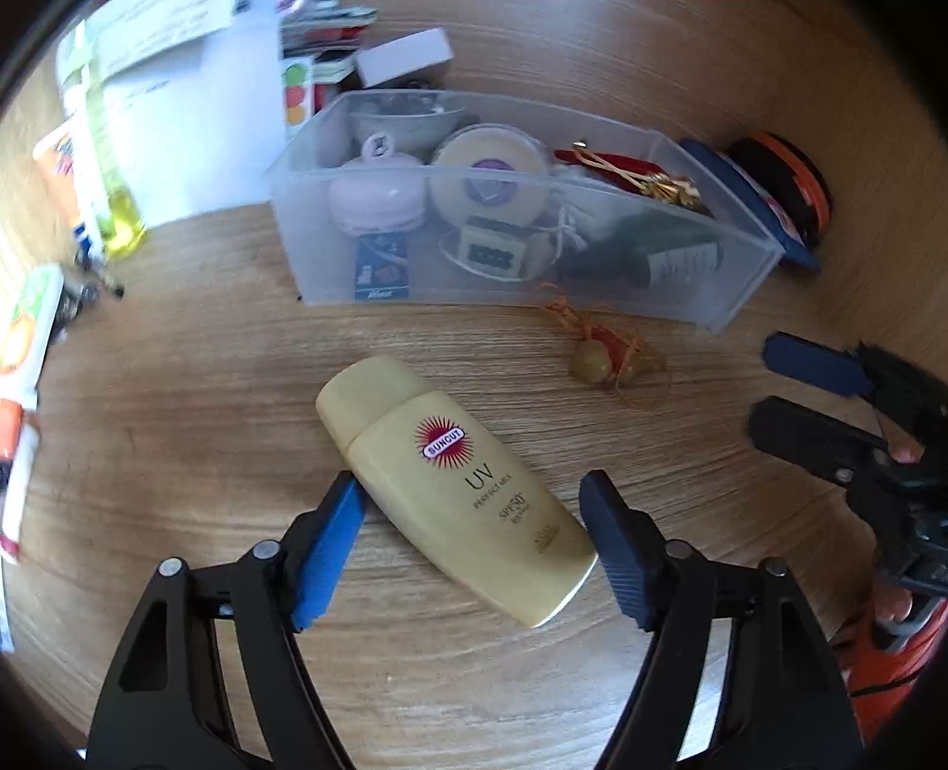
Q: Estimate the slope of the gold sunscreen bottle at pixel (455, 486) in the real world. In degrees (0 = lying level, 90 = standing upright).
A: 3 degrees
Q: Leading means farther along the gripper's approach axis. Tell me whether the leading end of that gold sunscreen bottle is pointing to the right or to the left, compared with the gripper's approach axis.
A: to the left
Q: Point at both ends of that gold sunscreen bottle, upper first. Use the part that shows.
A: (347, 365) and (570, 599)
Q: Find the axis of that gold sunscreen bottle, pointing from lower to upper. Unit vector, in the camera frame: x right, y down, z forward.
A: (-0.69, -0.67, 0.27)
